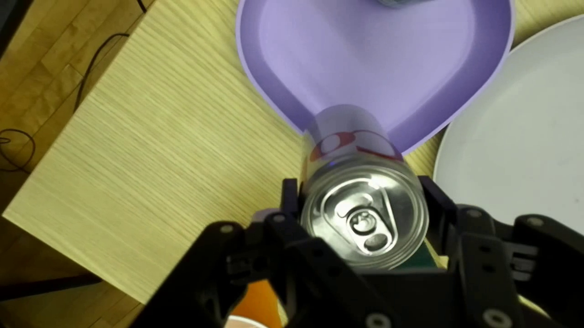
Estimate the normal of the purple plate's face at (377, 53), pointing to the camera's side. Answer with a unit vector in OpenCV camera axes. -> [0.00, 0.33, -0.94]
